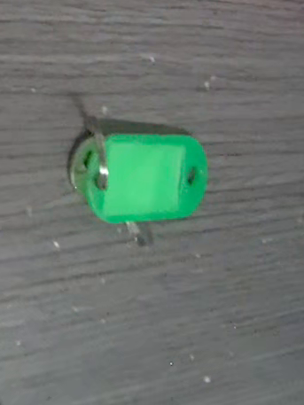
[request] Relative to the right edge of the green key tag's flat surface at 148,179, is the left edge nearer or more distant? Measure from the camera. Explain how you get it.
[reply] Normal (right, down, forward): [0.78, 0.24, -0.58]
Result: nearer
